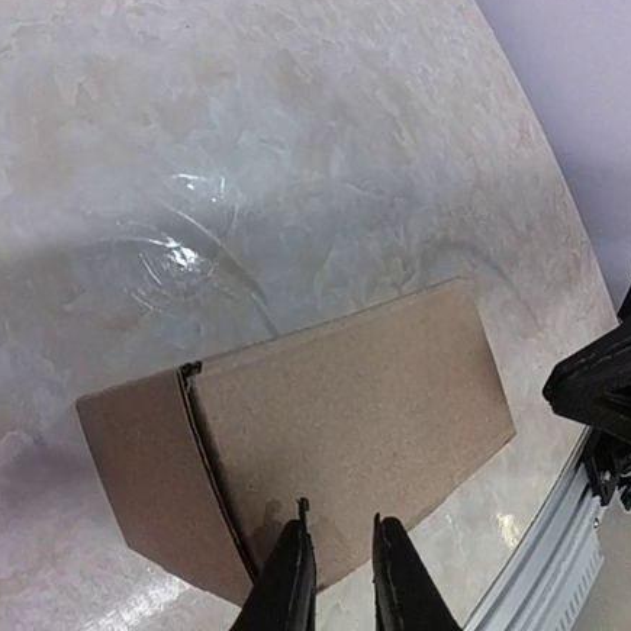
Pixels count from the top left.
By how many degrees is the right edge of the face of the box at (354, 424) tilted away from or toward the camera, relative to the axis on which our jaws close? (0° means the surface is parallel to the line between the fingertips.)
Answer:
Away from the camera by 40°
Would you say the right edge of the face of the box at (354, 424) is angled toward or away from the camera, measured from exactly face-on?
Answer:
Away from the camera
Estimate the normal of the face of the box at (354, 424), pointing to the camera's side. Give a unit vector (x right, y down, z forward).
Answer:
(0.60, -0.21, -0.77)
